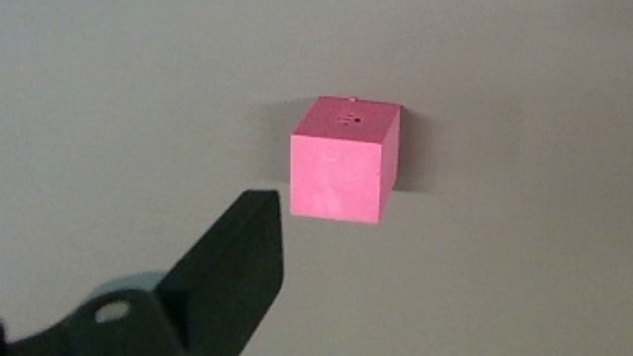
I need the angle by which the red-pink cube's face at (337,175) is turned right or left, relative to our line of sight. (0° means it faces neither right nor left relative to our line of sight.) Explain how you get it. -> Normal (right, down, forward): (-0.28, 0.48, -0.83)
Result: 17° left
